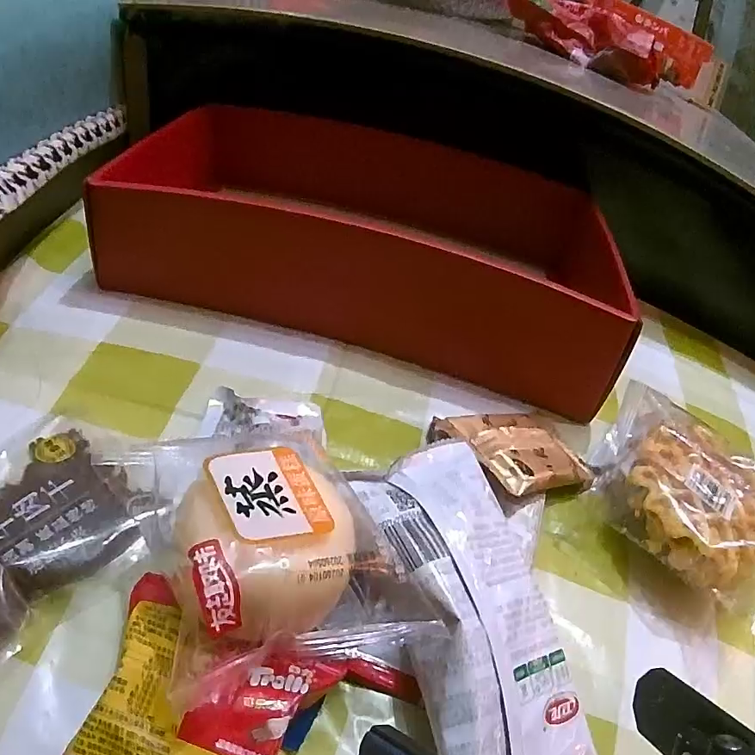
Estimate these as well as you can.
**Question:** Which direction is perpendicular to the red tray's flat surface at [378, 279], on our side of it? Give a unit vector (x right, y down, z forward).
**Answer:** (-0.18, 0.57, -0.80)

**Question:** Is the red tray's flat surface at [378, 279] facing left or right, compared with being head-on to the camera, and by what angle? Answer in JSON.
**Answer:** {"direction": "left", "degrees": 10}

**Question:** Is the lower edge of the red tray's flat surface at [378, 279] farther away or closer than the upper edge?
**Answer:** Farther away.

